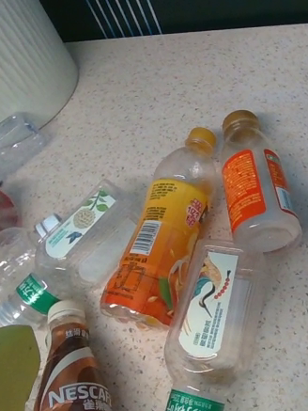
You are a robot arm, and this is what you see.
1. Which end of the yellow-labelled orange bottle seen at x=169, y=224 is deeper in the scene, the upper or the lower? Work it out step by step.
Ends: lower x=131, y=324; upper x=206, y=128
Axis, upper to lower (right, down, forward): [-0.34, 0.82, -0.45]
Result: Upper
